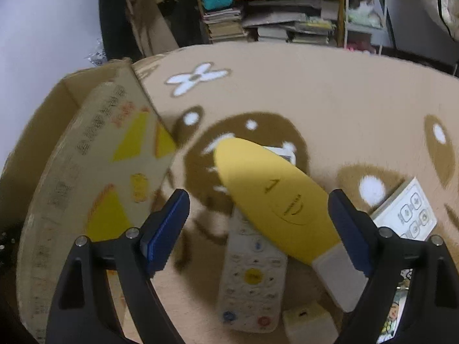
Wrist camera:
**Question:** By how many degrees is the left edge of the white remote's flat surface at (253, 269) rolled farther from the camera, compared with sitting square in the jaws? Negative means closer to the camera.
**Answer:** 3

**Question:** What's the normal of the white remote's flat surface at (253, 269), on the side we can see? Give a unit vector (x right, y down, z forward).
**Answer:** x=-0.18, y=-0.41, z=-0.90

